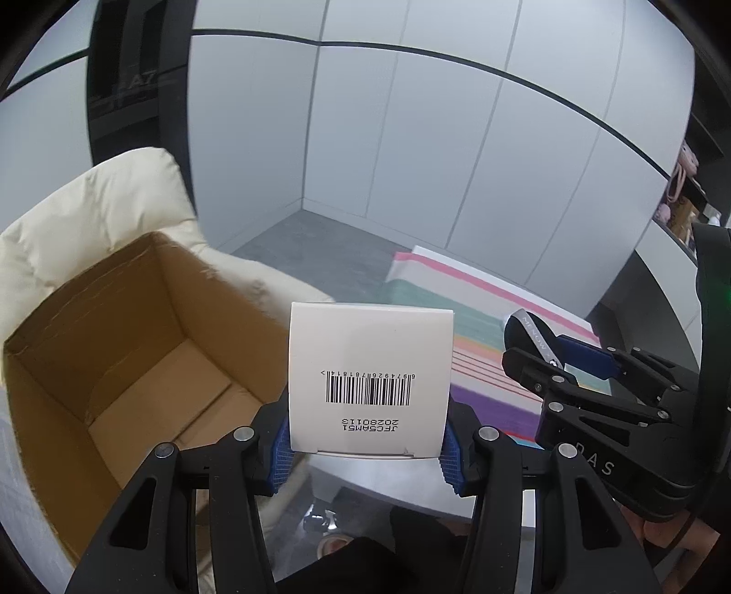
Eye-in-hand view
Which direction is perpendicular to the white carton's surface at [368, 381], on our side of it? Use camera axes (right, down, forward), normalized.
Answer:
[-0.01, -0.10, -0.99]
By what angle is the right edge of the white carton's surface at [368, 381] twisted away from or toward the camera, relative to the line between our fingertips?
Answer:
2° toward
